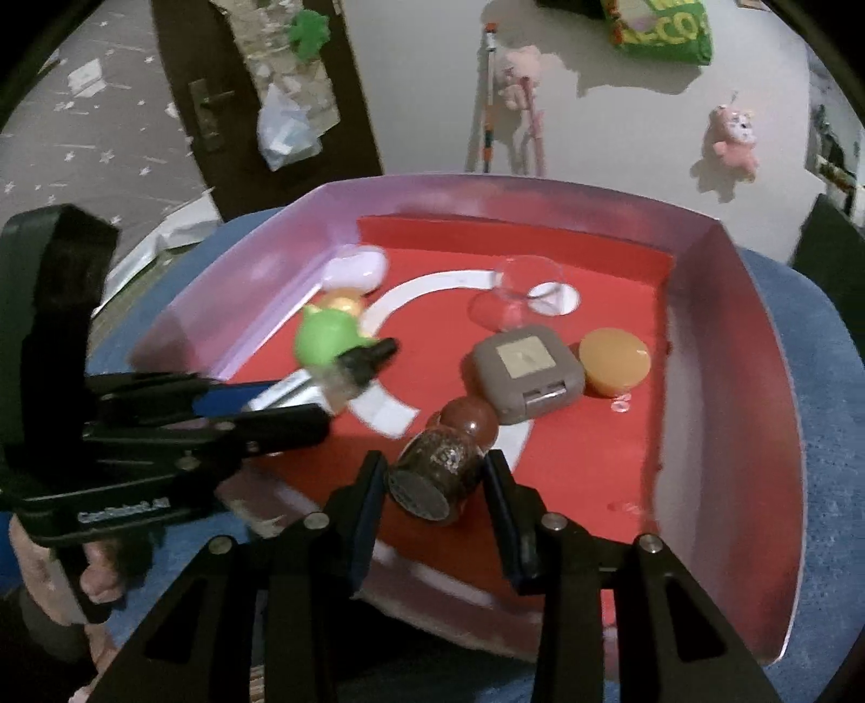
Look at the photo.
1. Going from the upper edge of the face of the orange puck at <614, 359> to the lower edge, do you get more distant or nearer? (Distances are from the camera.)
nearer
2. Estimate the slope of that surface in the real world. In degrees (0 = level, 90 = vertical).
7 degrees
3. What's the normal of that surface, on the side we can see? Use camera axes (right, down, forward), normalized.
(-0.23, -0.59, -0.77)
